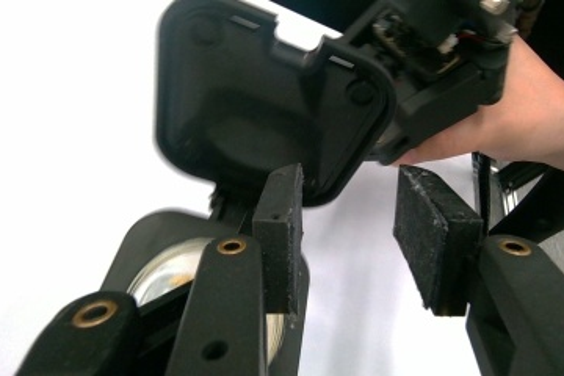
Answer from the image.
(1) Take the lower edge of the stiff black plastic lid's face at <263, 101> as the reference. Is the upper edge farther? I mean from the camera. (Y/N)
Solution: N
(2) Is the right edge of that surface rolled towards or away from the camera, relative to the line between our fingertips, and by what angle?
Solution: 6° towards.
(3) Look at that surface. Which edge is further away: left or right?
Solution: Left.
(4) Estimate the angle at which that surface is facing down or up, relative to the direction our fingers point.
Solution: 28° down.
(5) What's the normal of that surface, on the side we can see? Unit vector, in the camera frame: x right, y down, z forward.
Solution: [-0.18, 0.70, -0.69]
